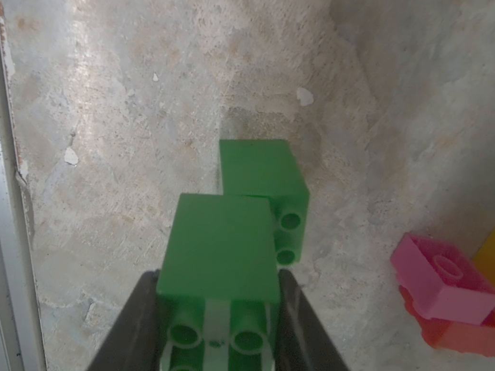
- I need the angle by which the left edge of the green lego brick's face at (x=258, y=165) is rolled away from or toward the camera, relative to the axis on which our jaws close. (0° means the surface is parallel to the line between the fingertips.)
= away by 2°
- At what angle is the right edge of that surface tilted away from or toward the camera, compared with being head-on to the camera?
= away by 4°
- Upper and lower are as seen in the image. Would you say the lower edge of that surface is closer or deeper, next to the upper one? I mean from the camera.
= closer
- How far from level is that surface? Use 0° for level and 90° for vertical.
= 88°
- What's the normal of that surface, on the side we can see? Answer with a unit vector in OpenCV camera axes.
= (0.02, -0.79, -0.61)
